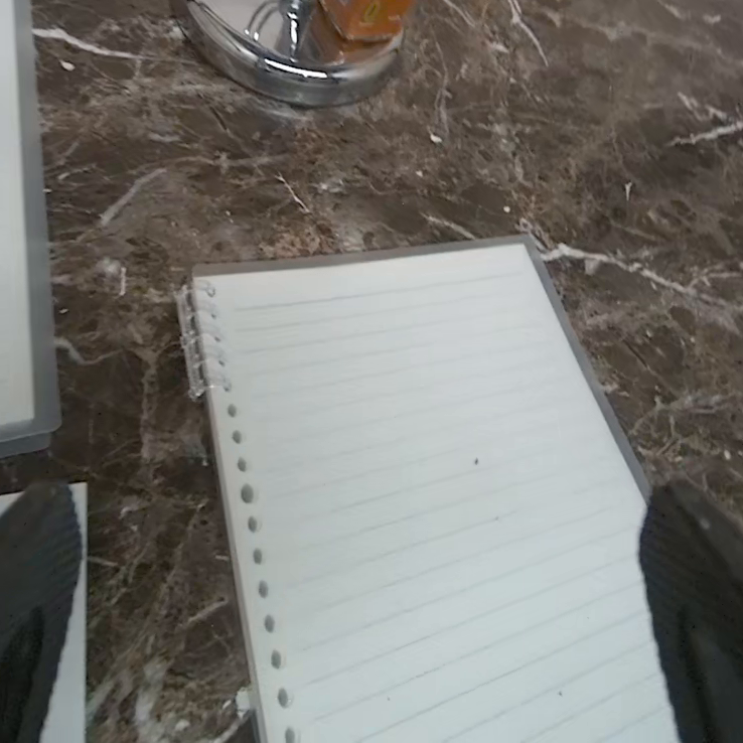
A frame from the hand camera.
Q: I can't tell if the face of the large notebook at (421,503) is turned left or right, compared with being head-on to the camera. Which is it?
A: Right
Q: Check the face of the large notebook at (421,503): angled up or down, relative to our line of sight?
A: Up
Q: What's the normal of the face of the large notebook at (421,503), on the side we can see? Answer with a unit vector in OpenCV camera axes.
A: (0.35, -0.37, -0.86)
